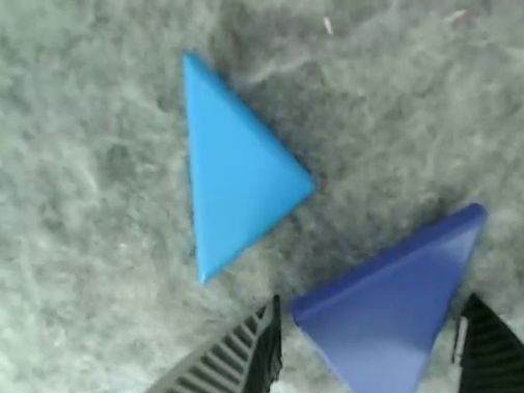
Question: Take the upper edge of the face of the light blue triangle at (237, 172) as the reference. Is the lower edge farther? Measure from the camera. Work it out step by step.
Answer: Normal (right, down, forward): x=-0.10, y=0.27, z=-0.96
Result: Yes.

